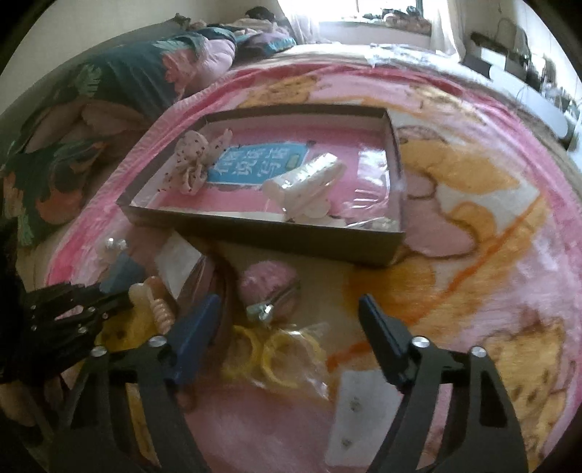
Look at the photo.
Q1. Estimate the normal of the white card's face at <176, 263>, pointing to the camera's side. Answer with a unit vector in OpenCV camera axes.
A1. [-0.47, -0.49, -0.73]

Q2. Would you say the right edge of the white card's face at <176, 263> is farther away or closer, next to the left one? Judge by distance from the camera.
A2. closer

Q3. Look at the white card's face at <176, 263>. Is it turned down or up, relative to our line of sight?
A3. up

